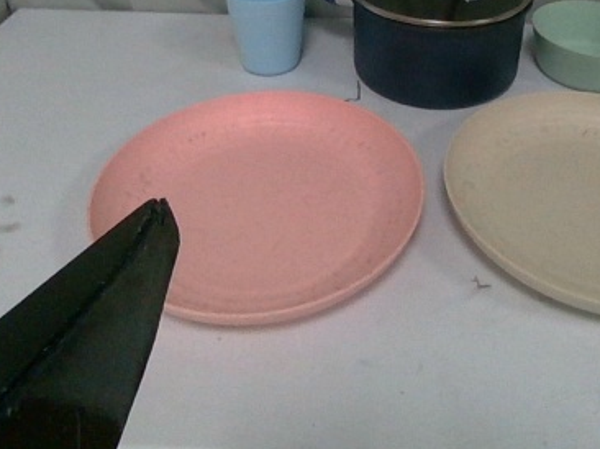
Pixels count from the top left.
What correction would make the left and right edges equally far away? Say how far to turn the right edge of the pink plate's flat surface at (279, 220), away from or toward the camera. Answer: turn it 6 deg away from the camera
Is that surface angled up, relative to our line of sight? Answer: yes
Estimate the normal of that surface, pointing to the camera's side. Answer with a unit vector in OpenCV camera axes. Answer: x=-0.06, y=-0.71, z=-0.70
